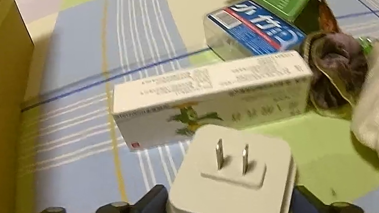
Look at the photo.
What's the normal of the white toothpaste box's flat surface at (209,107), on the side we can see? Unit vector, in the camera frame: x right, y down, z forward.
(0.14, 0.66, -0.74)
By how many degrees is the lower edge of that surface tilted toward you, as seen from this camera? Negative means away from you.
-42
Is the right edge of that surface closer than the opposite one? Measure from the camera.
no
